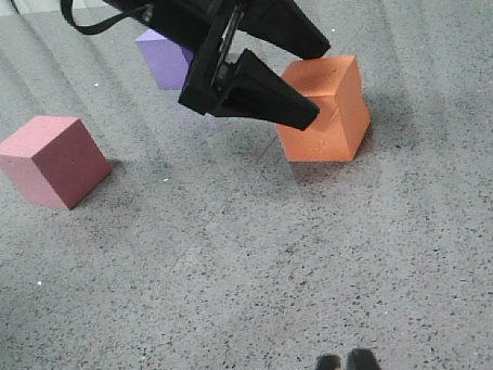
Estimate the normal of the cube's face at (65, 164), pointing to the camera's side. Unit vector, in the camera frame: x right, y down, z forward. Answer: [0.77, 0.11, -0.63]
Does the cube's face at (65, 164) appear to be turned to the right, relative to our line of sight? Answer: yep
